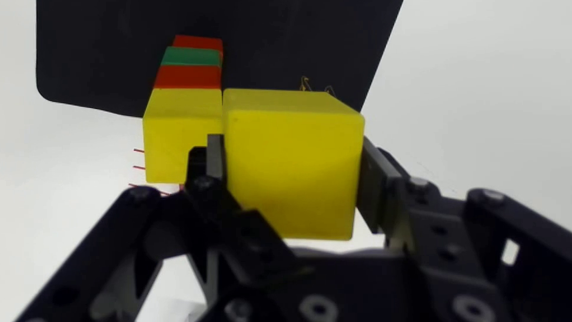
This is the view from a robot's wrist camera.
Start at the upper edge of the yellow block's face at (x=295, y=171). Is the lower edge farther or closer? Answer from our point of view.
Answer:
Farther
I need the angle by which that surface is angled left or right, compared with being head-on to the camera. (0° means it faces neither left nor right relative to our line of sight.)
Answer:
Right by 9°
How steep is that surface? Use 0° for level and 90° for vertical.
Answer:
11°
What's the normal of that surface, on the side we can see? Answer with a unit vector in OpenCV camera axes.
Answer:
(0.13, 0.35, -0.93)
